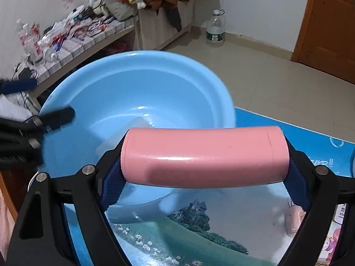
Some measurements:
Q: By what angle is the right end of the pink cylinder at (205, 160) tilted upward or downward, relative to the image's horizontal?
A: Downward by 1 degree.
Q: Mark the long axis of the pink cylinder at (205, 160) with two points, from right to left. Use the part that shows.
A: (289, 155) and (121, 153)
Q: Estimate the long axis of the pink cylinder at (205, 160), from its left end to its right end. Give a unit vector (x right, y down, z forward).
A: (0.99, 0.04, -0.13)
